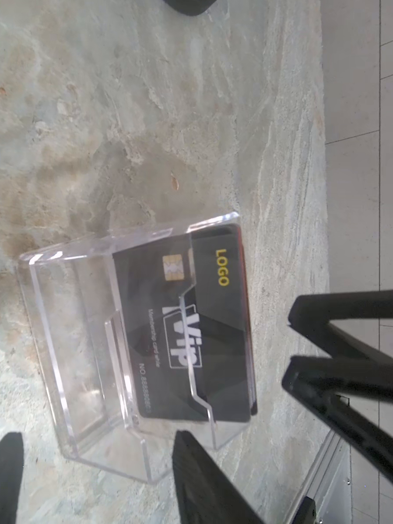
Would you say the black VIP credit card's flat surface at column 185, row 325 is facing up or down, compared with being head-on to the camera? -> Down
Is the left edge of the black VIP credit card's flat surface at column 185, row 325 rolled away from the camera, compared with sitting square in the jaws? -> Yes
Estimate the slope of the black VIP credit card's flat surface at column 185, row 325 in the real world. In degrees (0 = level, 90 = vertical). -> 56°
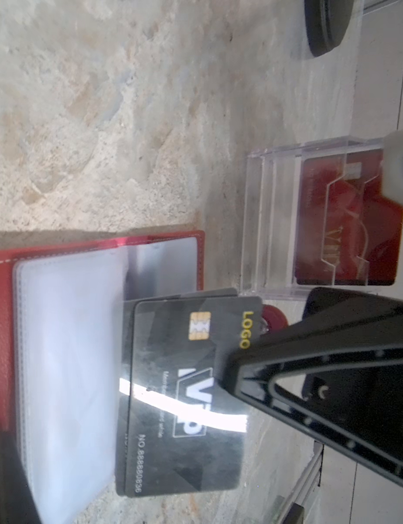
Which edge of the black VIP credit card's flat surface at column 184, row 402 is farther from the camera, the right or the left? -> Right
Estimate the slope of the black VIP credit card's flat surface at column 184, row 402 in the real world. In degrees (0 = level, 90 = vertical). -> 29°
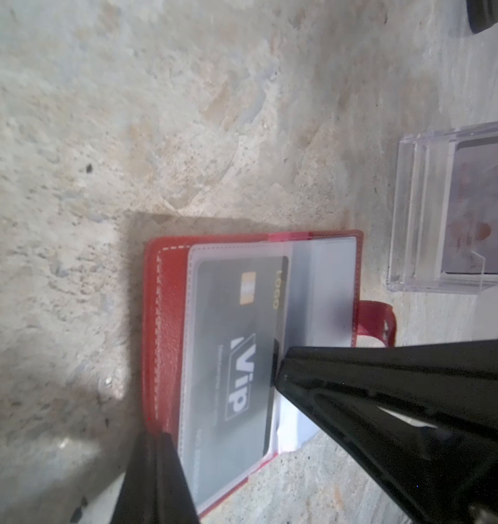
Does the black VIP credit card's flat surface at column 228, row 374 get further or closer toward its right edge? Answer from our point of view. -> Further
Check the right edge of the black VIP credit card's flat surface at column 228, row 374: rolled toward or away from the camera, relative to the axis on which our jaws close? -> Away
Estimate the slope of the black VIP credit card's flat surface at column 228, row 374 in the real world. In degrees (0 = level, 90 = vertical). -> 2°
